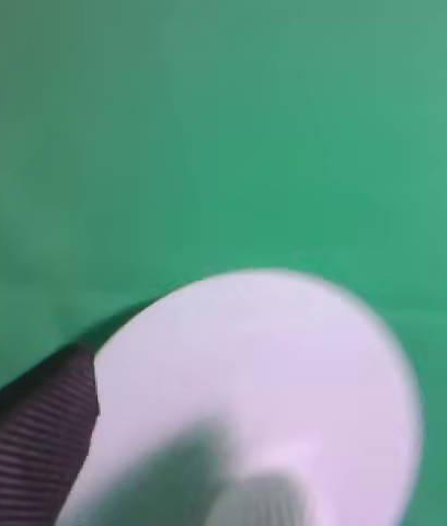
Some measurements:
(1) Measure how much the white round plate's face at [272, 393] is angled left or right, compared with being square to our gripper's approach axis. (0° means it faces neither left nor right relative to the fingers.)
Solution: 10 deg right.
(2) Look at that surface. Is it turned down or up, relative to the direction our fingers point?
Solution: Up.
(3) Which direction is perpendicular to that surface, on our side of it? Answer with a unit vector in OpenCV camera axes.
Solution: (0.04, 0.05, -1.00)
